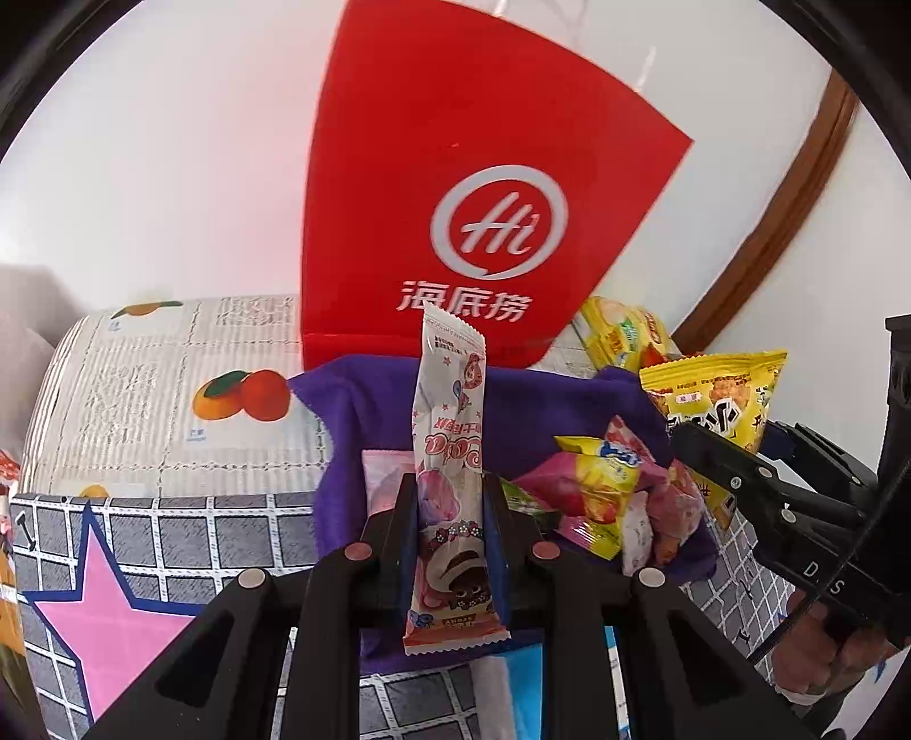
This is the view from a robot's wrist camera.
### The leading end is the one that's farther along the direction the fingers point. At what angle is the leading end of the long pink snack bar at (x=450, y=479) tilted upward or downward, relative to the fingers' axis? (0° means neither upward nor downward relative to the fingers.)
61° up.

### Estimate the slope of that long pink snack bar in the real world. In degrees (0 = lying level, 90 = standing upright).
24°.

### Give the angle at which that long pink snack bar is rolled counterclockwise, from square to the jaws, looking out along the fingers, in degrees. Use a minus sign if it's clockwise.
1

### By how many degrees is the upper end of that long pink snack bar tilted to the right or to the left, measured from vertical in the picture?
0°.

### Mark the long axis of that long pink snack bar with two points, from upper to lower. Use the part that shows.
(x=449, y=302) and (x=451, y=654)

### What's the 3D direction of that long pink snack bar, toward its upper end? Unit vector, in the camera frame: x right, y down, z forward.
x=-0.01, y=-0.95, z=0.30

